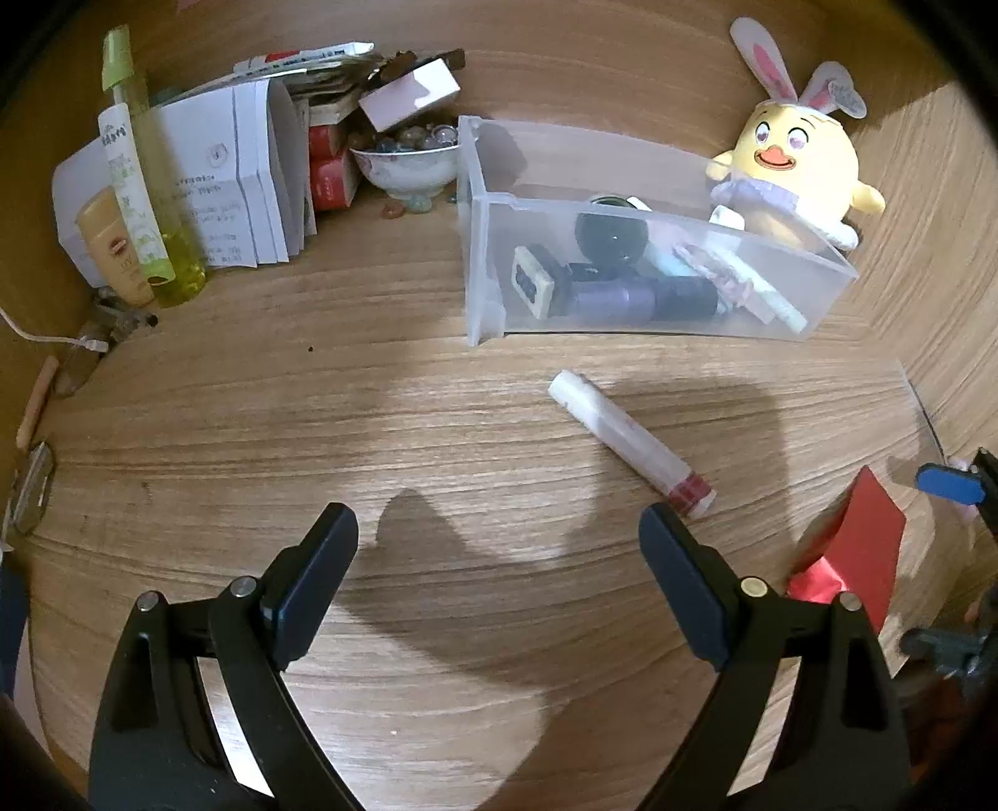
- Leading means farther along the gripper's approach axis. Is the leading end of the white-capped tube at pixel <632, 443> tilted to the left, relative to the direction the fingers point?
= yes
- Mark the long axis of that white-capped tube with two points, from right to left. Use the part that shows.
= <707, 509> and <554, 378>
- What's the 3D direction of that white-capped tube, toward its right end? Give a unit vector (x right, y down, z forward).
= [0.67, 0.61, -0.41]
